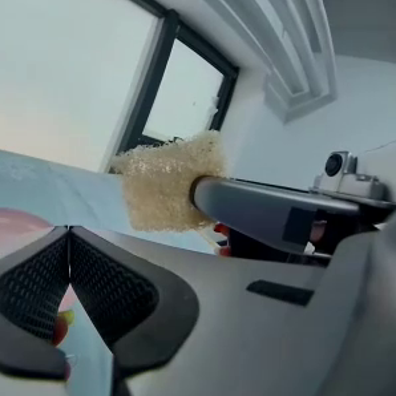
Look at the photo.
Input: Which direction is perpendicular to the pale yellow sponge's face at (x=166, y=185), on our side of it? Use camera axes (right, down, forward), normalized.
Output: (-0.03, 0.28, -0.96)
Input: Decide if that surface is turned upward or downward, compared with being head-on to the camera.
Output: downward
